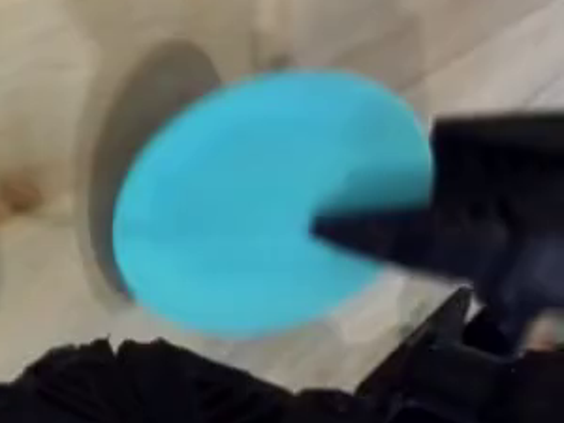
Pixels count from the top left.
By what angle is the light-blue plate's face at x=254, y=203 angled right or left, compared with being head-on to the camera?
23° right
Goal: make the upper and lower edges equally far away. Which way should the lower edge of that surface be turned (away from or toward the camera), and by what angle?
turn it 34° toward the camera
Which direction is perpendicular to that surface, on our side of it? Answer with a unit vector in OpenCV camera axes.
[0.35, 0.53, -0.77]
